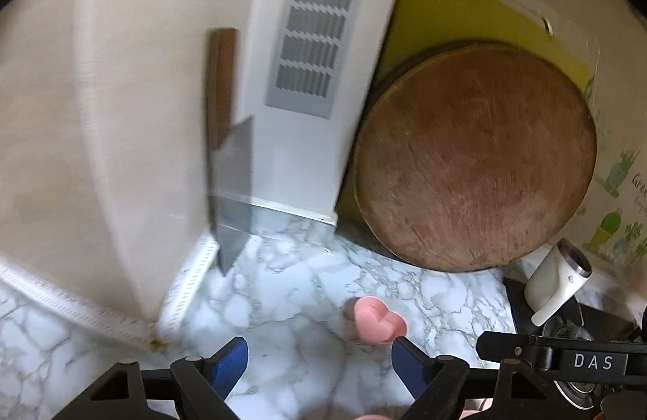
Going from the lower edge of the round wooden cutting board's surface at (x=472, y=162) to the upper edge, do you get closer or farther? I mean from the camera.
Closer
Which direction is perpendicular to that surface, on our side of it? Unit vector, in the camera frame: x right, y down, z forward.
x=-0.03, y=0.63, z=-0.78
